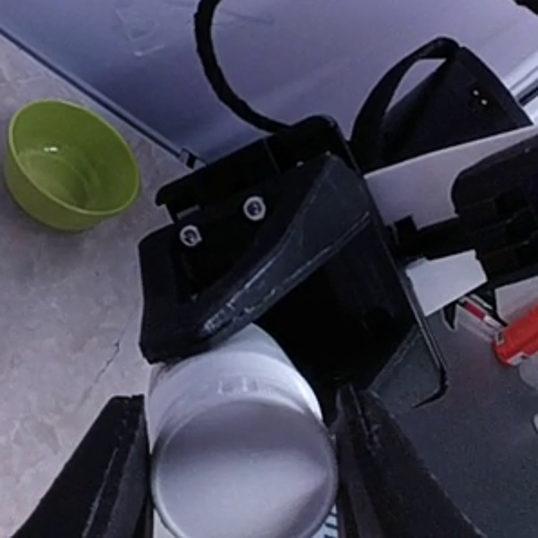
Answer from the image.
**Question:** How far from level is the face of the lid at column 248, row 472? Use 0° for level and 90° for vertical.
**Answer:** 57 degrees

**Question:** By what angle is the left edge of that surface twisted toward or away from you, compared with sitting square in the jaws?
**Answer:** toward me by 2 degrees

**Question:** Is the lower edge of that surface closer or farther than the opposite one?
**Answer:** farther

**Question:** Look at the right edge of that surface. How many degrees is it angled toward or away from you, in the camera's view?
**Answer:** away from me by 3 degrees

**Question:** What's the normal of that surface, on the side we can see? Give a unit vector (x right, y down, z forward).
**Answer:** x=0.08, y=0.14, z=-0.99

